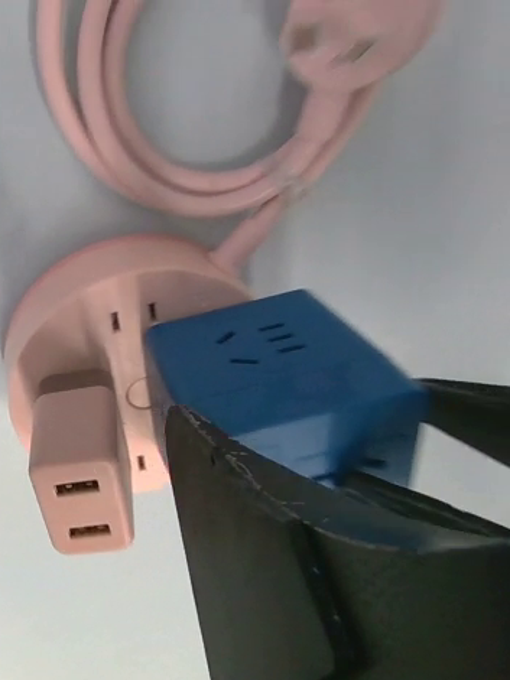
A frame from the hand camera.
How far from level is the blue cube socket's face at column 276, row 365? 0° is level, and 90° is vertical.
87 degrees.
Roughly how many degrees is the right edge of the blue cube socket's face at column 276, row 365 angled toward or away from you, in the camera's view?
Away from me by 4 degrees.
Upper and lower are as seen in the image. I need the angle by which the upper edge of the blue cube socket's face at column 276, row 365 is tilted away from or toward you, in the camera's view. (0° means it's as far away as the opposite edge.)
Away from me by 51 degrees.
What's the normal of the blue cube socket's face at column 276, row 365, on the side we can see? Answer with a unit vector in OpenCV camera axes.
x=0.02, y=-0.80, z=-0.60
